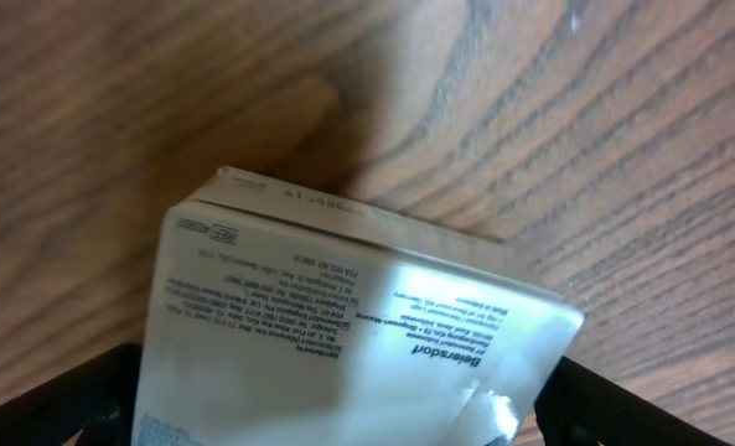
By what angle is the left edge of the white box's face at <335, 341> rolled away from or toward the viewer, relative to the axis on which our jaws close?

1 degree toward.

